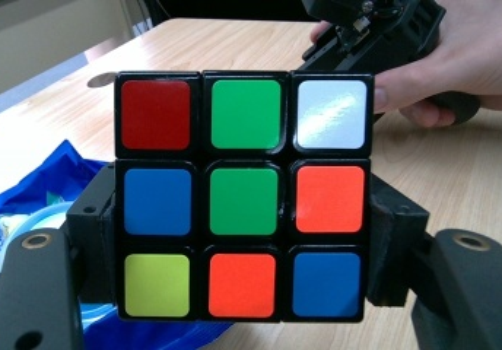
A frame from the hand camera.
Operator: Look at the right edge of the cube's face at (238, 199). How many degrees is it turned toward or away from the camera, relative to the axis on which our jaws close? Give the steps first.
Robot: Normal (right, down, forward): (0.13, 0.04, -0.99)
Line between the fingertips: (0.99, 0.00, 0.17)
Result: 2 degrees toward.
